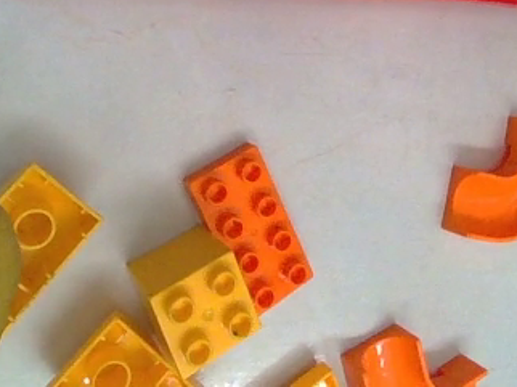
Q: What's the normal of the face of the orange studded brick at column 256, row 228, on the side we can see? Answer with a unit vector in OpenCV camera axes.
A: x=0.40, y=0.19, z=-0.90
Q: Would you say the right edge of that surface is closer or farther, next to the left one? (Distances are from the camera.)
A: Farther.
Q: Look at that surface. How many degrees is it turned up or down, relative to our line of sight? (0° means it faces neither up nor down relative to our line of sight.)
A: 15° down.
